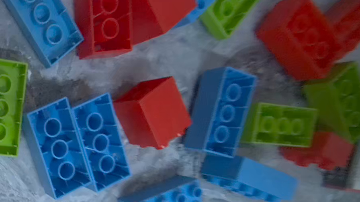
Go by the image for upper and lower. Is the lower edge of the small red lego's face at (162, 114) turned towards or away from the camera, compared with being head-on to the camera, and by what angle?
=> 0°
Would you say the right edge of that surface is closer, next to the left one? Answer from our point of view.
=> no
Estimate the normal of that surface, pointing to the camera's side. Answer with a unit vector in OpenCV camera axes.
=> x=0.70, y=-0.02, z=-0.71
